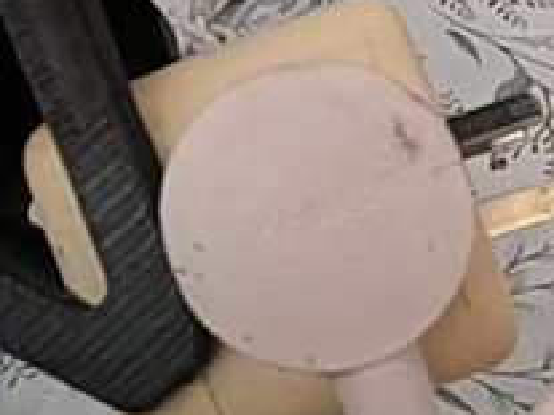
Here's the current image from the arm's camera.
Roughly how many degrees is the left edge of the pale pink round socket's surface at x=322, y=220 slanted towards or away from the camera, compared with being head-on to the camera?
away by 2 deg
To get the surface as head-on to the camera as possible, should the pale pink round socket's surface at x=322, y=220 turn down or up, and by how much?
0 deg
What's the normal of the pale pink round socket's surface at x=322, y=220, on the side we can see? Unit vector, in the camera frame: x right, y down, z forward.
[-0.08, -0.01, -1.00]
